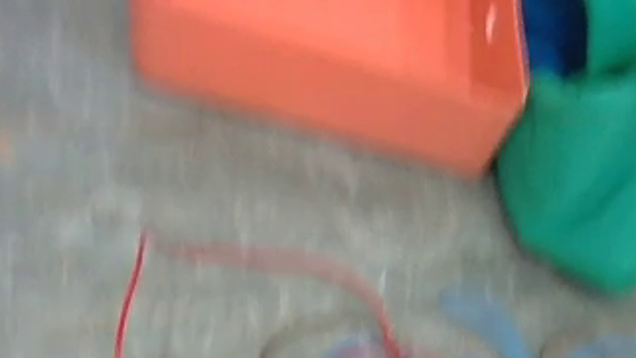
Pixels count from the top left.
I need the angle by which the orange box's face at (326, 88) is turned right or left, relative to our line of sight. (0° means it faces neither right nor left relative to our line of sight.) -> 8 degrees left
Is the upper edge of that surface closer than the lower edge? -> yes
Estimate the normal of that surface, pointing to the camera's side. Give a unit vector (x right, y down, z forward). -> x=-0.10, y=0.76, z=-0.64
